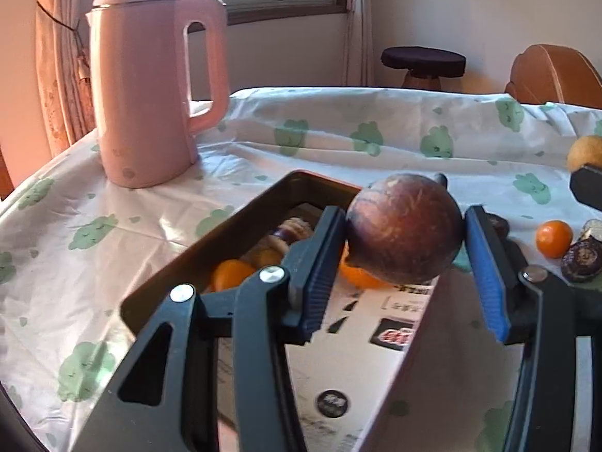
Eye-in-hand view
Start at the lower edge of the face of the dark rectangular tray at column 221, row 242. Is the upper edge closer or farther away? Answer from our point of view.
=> Closer.
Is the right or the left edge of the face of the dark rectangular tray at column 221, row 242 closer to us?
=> The left edge.
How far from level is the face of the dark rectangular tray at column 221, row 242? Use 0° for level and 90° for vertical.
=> 87°.
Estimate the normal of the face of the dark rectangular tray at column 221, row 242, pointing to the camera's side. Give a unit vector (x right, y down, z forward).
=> [0.80, 0.29, -0.52]
